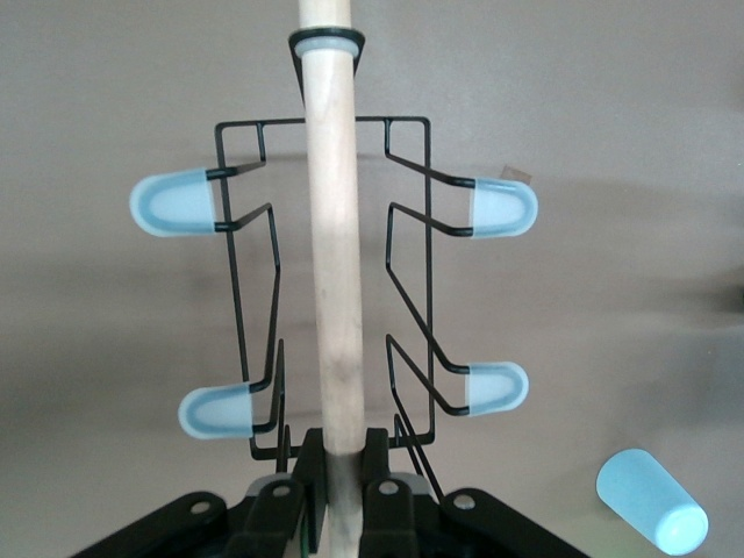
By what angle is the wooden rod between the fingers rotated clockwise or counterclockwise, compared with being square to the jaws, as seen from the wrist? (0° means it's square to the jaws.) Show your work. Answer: Ends: lower x=349, y=557; upper x=327, y=49
Axis, upper to lower (right, down, forward): [0.02, 0.98, 0.22]
Fingers: [0.01, -0.08, 1.00]
Result: 0 degrees
